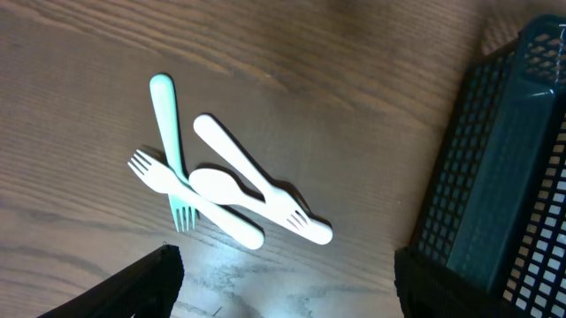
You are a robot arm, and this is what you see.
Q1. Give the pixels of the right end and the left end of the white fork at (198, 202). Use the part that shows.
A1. (261, 244) and (130, 157)

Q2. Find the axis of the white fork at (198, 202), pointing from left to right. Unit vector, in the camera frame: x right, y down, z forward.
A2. (0.81, 0.58, 0.13)

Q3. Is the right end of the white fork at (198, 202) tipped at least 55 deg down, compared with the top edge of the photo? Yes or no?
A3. No

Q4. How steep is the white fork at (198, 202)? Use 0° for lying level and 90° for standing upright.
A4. 4 deg

